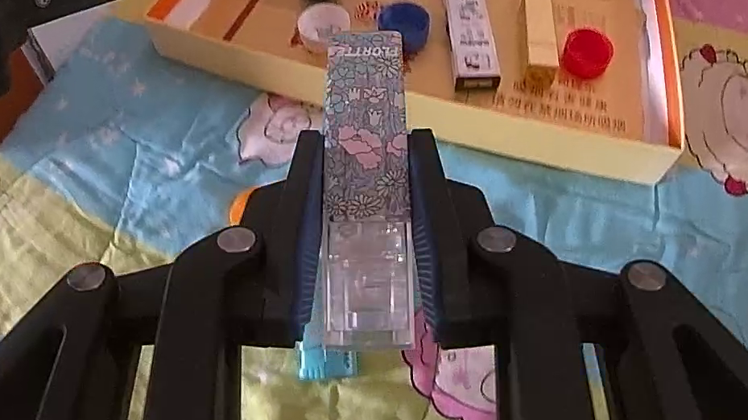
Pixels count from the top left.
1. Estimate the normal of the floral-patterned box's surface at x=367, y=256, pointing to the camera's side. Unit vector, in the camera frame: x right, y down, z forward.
(-0.04, -0.17, -0.98)
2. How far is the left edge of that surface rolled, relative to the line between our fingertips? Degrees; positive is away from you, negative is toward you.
3
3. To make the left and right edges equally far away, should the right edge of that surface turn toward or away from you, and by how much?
Turn it away from me by 3°.
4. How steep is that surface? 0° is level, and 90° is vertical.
15°.
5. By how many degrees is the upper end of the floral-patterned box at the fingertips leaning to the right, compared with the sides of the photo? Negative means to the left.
0
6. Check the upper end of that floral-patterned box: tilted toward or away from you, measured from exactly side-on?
Away from me.
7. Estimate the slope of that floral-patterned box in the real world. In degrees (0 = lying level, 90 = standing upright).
13°.
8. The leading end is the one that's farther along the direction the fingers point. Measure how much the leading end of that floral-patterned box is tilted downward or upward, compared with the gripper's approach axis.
Upward by 41°.
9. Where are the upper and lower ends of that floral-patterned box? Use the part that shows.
x=367, y=31 and x=368, y=354
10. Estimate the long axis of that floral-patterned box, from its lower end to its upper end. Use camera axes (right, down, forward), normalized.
(-0.01, -0.98, 0.21)
